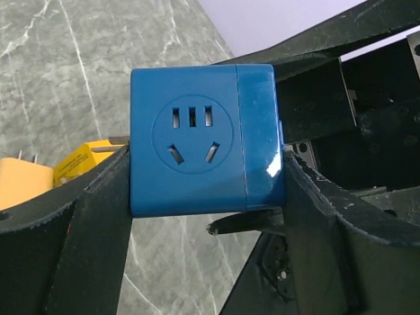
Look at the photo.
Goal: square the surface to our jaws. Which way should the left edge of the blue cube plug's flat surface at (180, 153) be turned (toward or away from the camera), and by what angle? Turn it away from the camera by 3°.
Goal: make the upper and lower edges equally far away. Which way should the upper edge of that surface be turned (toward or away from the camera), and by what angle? Turn it toward the camera by 10°.
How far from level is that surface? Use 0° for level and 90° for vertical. 52°.
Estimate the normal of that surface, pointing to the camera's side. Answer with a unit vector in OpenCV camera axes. x=-0.01, y=-0.16, z=-0.99
